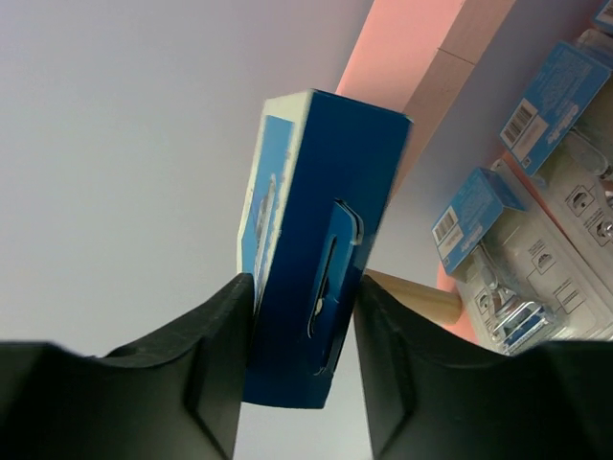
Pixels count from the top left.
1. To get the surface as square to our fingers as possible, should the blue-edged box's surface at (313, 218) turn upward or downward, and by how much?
turn it down by 35°
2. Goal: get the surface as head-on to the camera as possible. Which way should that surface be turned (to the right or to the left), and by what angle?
turn it left by 2°
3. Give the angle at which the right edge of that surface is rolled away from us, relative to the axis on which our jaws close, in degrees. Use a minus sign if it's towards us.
1
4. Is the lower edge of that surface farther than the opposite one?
yep
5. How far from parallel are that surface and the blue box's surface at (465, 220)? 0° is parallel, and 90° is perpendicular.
85°
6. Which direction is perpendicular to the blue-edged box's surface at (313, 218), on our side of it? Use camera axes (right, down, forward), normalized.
x=0.02, y=0.26, z=-0.96
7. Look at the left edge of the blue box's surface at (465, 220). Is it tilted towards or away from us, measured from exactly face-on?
away
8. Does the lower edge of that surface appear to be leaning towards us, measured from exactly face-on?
yep
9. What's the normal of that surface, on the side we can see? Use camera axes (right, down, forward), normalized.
x=-0.94, y=-0.29, z=-0.20
